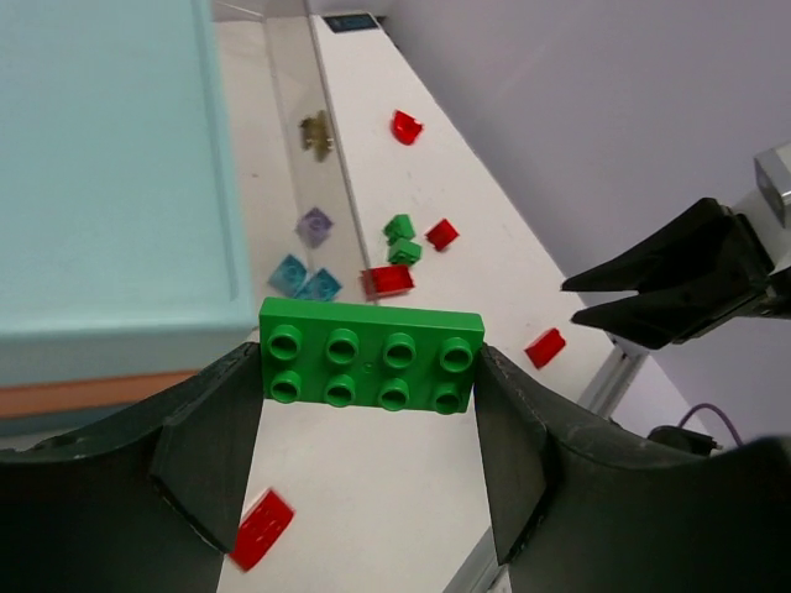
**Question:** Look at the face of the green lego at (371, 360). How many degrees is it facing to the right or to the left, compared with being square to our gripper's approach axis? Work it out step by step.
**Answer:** Normal (right, down, forward): x=0.04, y=0.43, z=-0.90
Fingers: x=0.00, y=-0.77, z=0.64
Result: To the right by 2 deg.

